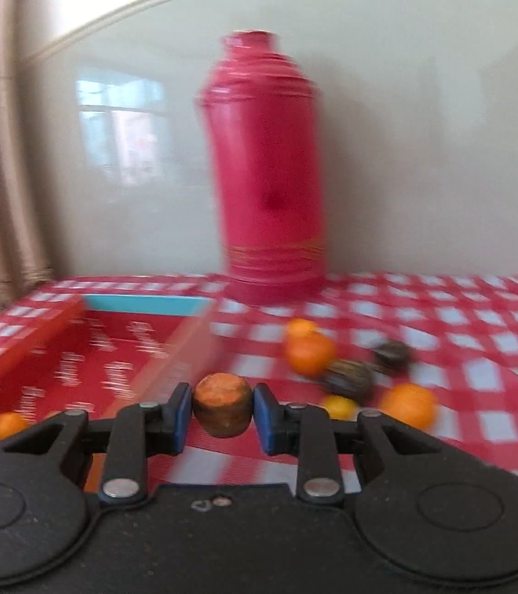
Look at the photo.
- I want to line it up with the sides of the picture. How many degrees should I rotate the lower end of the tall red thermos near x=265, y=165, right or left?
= Turn it 7° left
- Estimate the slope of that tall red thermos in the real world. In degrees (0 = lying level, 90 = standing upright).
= 90°
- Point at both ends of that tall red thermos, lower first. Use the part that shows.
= x=277, y=304 and x=246, y=30
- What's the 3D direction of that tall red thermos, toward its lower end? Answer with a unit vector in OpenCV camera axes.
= x=0.08, y=0.91, z=0.40
